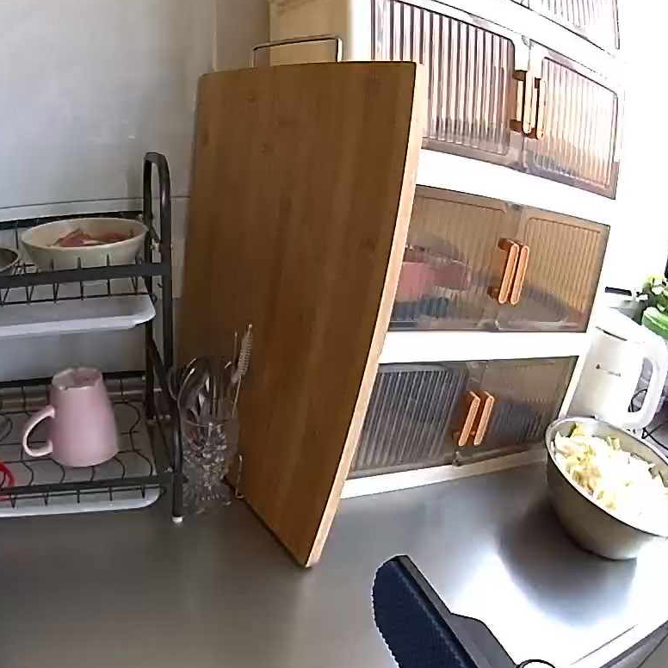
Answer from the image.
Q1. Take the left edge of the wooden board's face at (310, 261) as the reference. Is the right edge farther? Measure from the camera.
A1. No.

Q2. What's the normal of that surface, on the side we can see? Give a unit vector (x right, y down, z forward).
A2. [-0.74, 0.06, -0.67]

